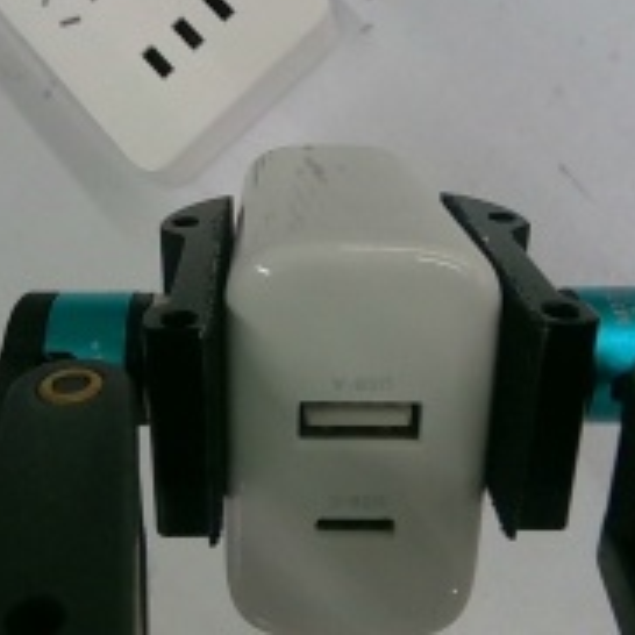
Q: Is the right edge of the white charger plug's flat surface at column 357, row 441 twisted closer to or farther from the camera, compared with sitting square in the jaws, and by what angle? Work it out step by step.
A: Normal (right, down, forward): [0.05, 0.41, -0.91]
Line between the fingertips: [1.00, 0.00, 0.09]
Result: 1° closer
